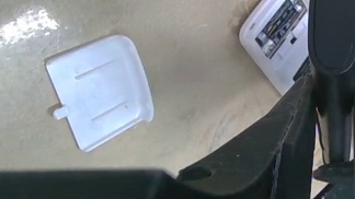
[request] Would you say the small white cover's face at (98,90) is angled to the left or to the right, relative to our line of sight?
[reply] right
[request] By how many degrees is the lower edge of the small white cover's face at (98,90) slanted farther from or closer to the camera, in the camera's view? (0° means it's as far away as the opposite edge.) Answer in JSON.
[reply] {"direction": "farther", "degrees": 20}
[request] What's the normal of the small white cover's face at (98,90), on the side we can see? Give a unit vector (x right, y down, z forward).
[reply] (0.50, 0.33, -0.80)
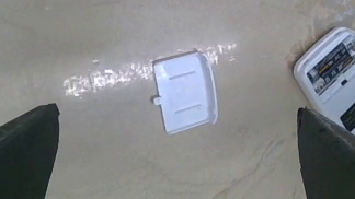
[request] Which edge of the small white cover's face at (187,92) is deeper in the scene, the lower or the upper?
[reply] lower
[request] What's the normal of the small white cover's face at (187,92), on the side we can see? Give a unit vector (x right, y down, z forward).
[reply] (0.32, 0.28, -0.90)
